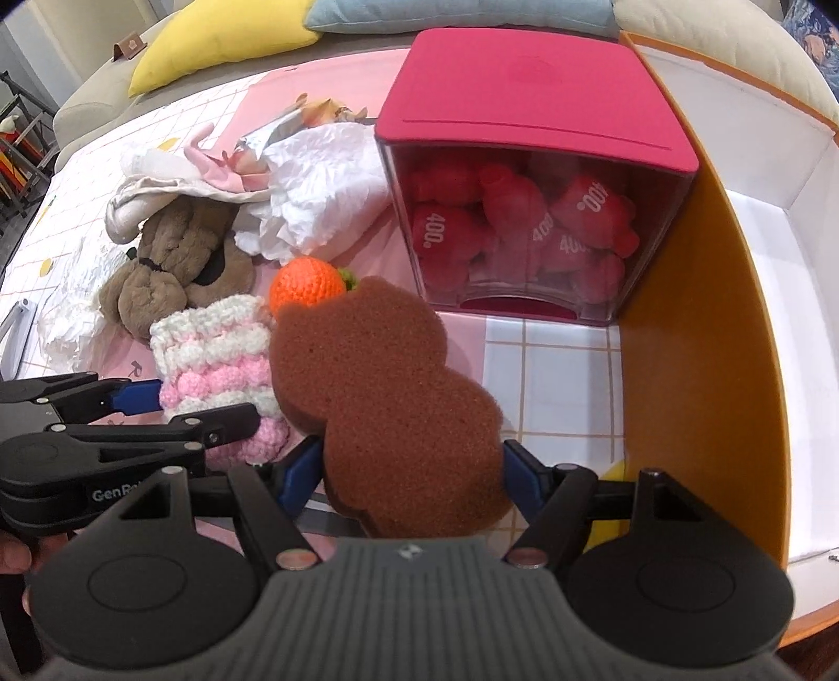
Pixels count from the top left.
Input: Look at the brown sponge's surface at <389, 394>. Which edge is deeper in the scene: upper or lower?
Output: upper
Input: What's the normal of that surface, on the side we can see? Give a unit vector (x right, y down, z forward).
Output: x=-0.01, y=-0.53, z=-0.85
